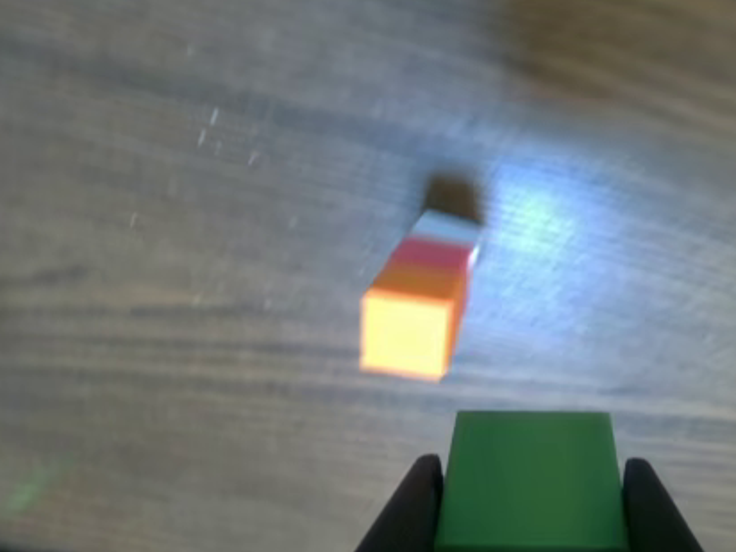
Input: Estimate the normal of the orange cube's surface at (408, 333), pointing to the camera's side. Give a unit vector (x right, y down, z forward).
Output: [-0.29, 0.44, -0.85]
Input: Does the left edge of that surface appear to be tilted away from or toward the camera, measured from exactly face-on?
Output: Away.
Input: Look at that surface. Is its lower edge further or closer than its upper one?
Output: Further.
